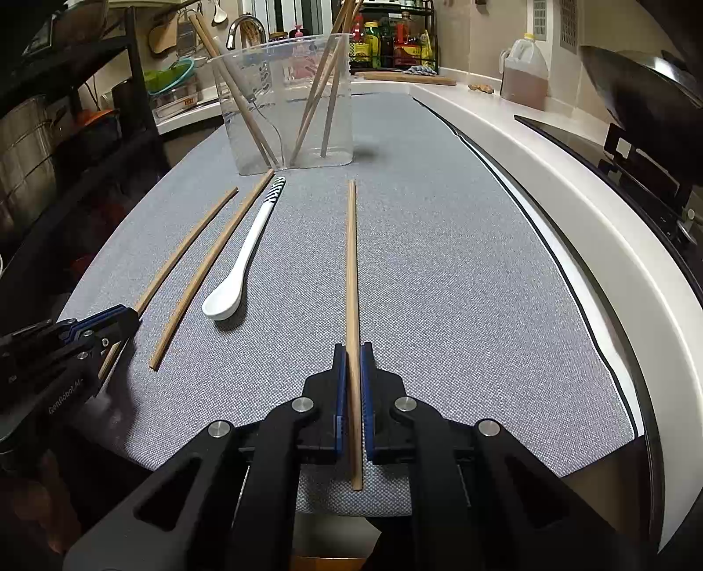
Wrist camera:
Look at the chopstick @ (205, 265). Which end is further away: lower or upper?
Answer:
the upper end
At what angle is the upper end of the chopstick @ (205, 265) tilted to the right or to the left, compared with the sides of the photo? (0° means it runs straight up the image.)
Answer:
31 deg to the right
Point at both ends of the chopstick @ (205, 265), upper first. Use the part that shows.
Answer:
(273, 170) and (153, 369)
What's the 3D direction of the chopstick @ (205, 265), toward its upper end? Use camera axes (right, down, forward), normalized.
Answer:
(0.12, -0.75, 0.65)
